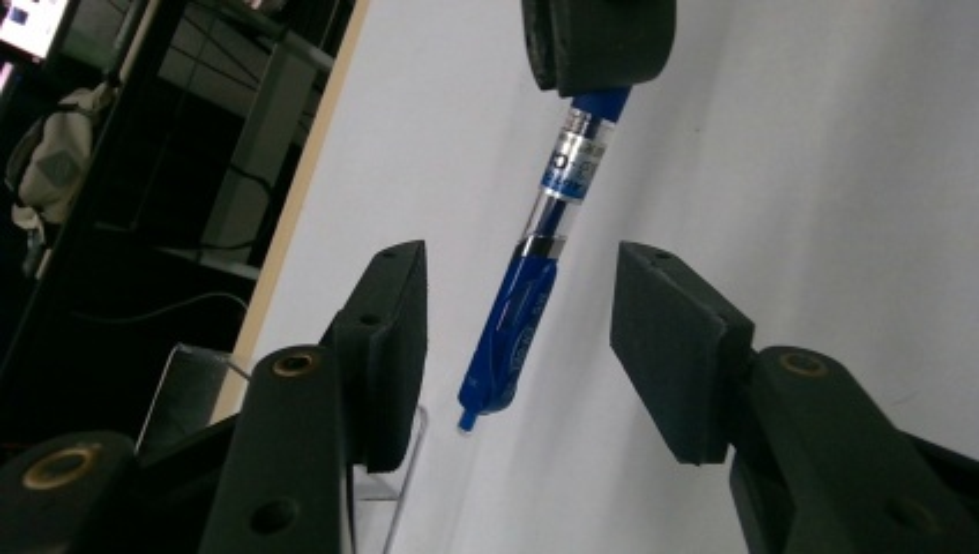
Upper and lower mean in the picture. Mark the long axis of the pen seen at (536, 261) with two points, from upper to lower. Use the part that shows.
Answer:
(607, 80) and (468, 433)
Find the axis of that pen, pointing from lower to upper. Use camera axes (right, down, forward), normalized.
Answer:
x=0.33, y=-0.90, z=-0.30
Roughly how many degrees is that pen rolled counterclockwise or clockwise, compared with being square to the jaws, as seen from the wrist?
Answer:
clockwise by 19°
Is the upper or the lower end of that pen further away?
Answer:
the lower end
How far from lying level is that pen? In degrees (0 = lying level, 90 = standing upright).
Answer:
15°
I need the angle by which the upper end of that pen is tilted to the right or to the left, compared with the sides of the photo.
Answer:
to the right by 22°
